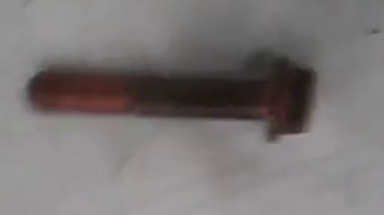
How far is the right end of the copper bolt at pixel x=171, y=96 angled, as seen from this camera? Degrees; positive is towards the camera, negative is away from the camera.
12
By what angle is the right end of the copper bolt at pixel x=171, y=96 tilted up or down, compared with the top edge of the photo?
down by 3°
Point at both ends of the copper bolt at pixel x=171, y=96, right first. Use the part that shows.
x=312, y=104 and x=28, y=87
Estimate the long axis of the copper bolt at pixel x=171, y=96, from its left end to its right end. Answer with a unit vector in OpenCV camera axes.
[0.98, 0.06, -0.17]
